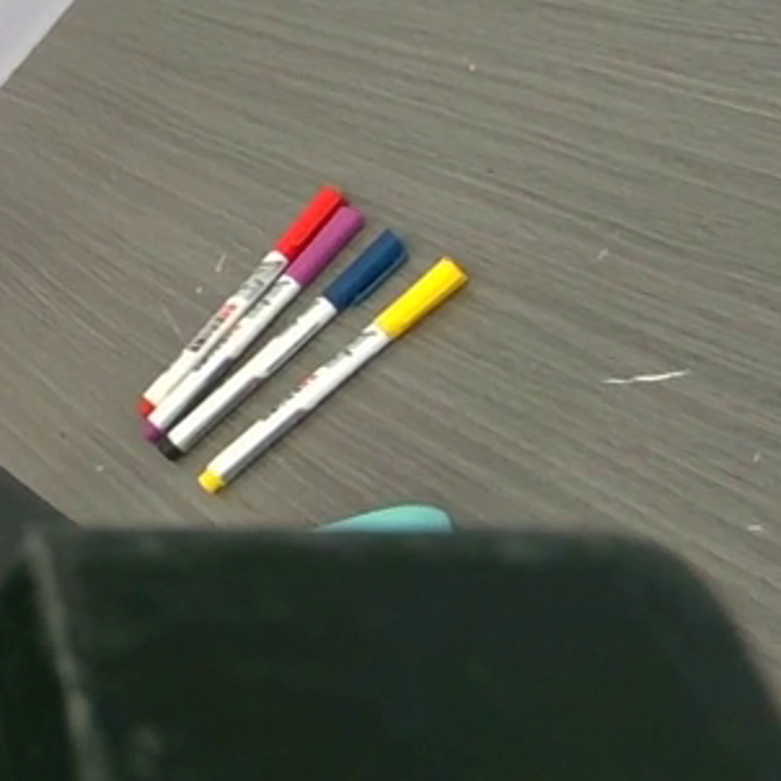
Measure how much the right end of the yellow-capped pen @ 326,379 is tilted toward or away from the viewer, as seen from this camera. 3 degrees away from the viewer
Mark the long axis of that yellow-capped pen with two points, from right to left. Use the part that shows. 458,266 and 202,486
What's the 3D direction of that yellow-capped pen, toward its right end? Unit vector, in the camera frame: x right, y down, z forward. x=0.73, y=-0.68, z=0.07
